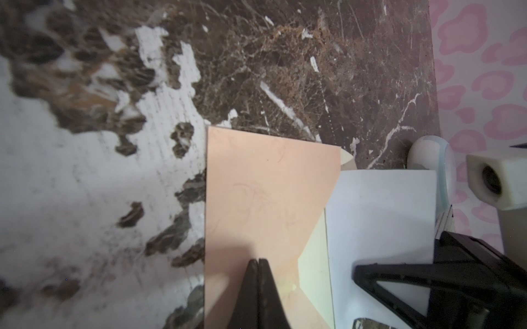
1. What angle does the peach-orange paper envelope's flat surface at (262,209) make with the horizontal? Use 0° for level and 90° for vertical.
1°
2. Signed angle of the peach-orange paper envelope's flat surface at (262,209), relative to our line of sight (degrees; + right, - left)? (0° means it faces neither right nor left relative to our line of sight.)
38
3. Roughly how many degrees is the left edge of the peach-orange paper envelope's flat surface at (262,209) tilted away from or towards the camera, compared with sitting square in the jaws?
towards by 35°
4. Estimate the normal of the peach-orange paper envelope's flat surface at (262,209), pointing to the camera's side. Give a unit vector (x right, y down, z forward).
x=0.62, y=-0.04, z=-0.79
